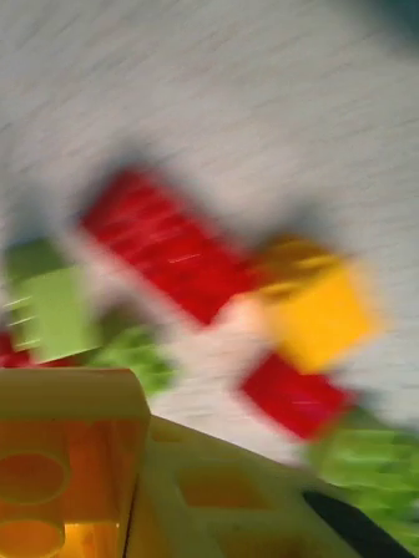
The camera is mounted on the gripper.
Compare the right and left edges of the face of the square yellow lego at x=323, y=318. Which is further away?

The right edge.

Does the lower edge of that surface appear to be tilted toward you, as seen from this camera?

No.

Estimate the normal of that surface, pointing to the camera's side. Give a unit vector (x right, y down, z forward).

x=0.48, y=0.36, z=-0.80

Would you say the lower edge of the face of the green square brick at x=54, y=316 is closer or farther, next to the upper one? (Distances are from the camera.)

Farther.

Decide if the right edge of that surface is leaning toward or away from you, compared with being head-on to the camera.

Away from me.

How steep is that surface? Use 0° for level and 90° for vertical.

2°.

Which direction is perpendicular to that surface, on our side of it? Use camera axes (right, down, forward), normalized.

x=0.47, y=0.35, z=-0.81

